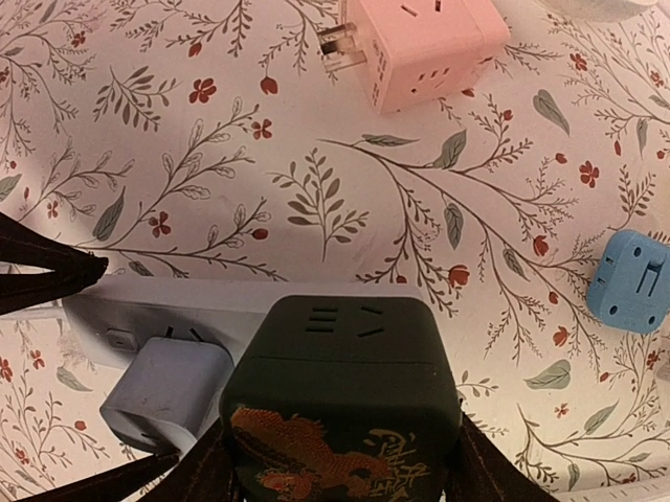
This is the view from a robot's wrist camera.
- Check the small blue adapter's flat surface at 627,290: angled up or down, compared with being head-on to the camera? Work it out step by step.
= Normal (right, down, forward): (-0.09, 0.27, -0.96)
Result: Down.
